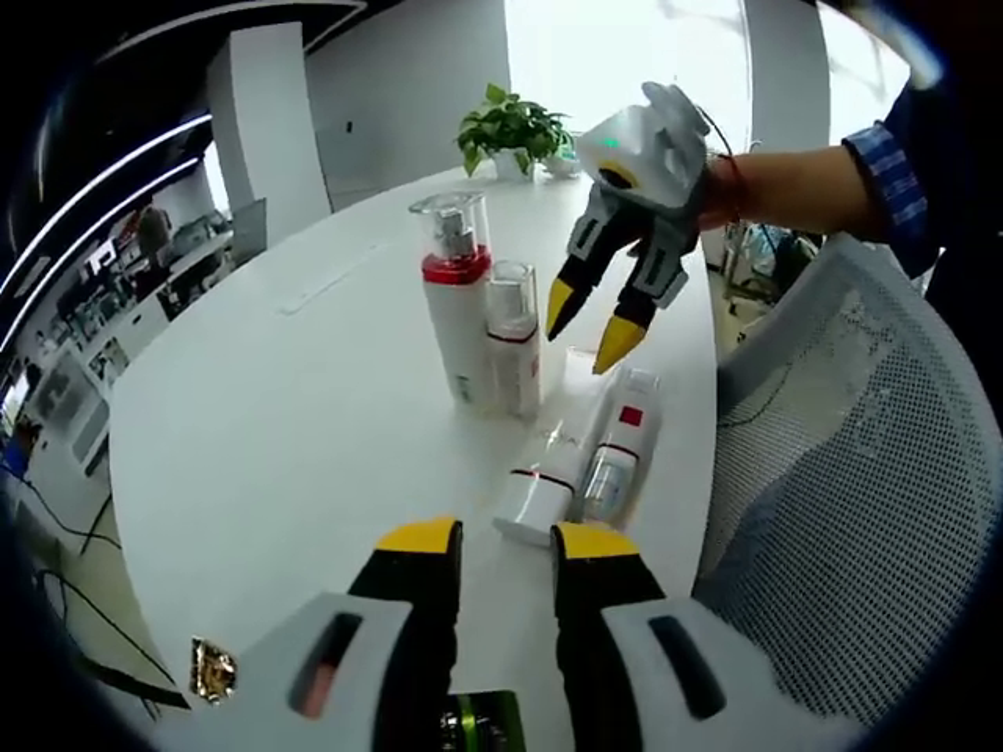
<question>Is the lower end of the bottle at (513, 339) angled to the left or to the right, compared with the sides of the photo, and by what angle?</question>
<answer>right by 5 degrees</answer>
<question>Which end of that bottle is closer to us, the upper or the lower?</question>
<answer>upper</answer>
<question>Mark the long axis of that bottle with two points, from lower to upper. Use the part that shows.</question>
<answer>(520, 418) and (506, 260)</answer>
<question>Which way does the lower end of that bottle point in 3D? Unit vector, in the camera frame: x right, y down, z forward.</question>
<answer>(0.09, 0.73, 0.67)</answer>
